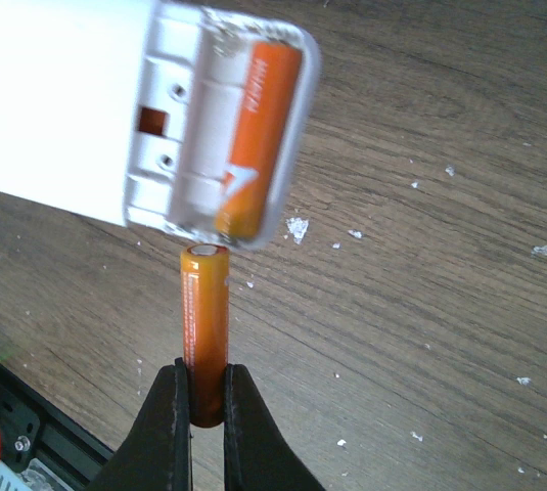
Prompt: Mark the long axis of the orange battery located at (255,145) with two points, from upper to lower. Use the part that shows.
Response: (279,43) and (234,237)

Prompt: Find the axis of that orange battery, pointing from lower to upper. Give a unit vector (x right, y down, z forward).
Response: [0.24, -0.93, -0.27]

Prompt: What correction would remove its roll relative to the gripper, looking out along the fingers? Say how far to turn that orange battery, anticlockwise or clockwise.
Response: turn it 12° anticlockwise

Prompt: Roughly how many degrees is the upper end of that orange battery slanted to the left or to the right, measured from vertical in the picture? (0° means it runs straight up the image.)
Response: 13° right

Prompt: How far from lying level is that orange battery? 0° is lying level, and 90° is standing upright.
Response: 13°

